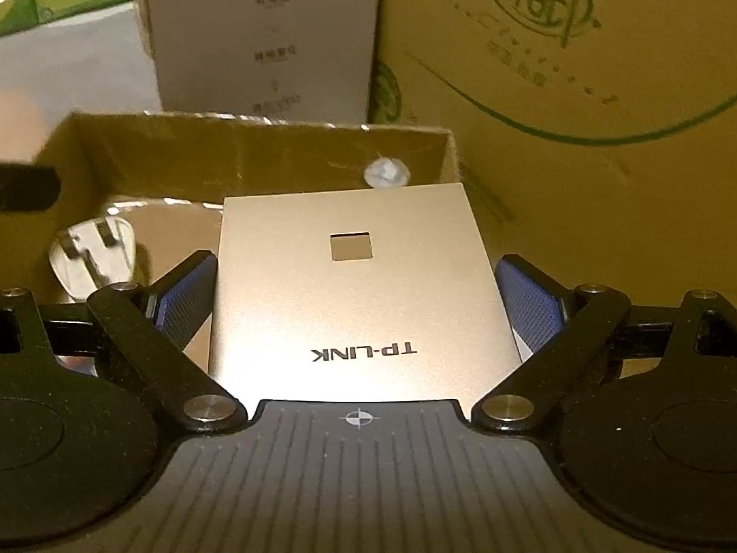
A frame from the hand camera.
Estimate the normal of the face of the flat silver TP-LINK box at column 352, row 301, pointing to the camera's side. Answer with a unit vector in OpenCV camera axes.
[0.02, -0.56, -0.83]
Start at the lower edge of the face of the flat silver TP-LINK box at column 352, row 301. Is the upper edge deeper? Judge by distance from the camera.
yes
